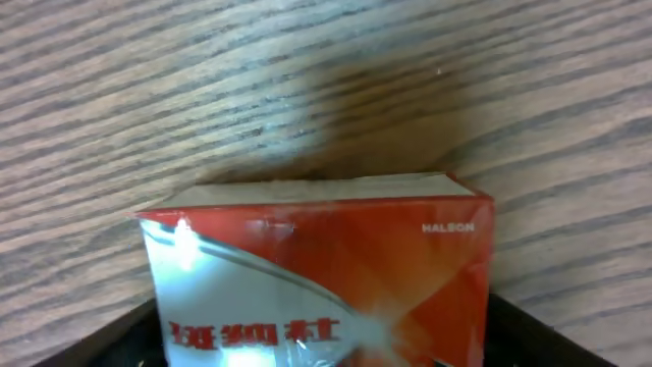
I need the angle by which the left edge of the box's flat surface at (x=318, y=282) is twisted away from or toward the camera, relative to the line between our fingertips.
away by 2 degrees

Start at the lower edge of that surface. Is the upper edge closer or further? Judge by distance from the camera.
closer

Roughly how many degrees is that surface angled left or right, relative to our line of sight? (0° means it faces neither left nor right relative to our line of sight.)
left by 3 degrees

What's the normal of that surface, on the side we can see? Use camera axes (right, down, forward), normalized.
x=-0.03, y=0.20, z=-0.98

